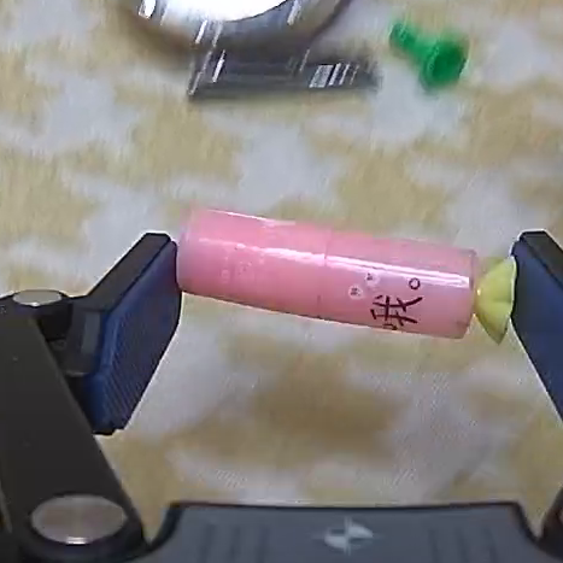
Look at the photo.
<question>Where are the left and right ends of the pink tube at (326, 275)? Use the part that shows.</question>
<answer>(178, 244) and (475, 301)</answer>
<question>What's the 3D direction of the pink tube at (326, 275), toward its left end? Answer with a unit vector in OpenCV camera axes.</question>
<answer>(-0.98, -0.20, 0.10)</answer>
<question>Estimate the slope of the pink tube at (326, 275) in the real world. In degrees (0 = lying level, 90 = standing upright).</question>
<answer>2°</answer>
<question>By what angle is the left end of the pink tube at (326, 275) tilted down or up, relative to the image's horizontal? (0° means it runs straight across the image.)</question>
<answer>11° up</answer>
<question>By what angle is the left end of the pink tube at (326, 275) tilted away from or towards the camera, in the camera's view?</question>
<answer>3° away from the camera</answer>
